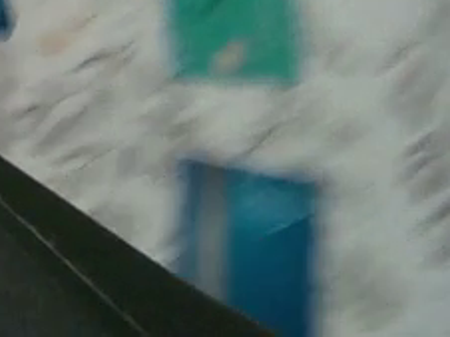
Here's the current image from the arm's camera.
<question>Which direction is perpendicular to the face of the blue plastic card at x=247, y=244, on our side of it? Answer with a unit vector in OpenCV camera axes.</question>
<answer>x=-0.33, y=-0.02, z=-0.94</answer>
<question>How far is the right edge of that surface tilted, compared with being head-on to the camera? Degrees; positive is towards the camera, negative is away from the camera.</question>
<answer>19</answer>
